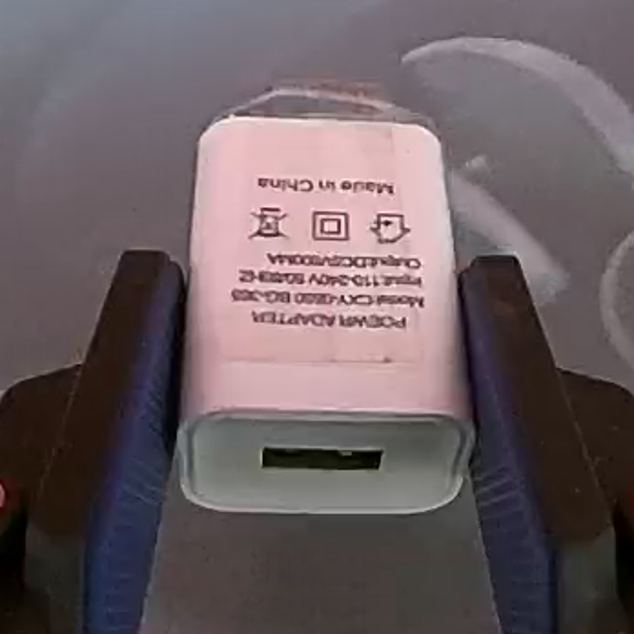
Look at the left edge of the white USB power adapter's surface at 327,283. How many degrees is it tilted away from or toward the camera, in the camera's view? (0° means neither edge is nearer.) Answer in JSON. {"direction": "toward", "degrees": 2}
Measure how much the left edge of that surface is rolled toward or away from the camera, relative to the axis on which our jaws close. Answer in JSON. {"direction": "none", "degrees": 0}
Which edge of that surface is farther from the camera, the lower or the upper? Upper.
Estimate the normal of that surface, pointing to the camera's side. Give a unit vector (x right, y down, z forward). (0.02, -0.42, -0.91)
